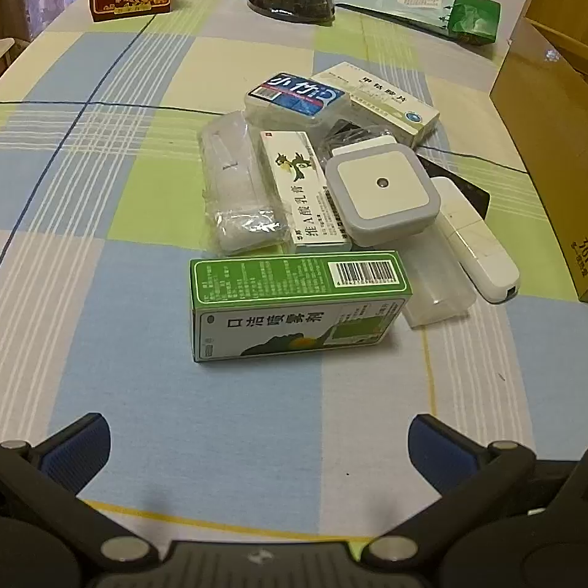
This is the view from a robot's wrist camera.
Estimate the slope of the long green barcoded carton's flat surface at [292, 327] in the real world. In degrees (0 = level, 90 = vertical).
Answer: 88°
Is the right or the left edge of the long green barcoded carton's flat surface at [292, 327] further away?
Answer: right
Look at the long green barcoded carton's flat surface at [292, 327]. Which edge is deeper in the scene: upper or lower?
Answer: lower
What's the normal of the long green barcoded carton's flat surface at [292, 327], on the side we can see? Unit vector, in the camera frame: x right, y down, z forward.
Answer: x=0.21, y=0.80, z=-0.56
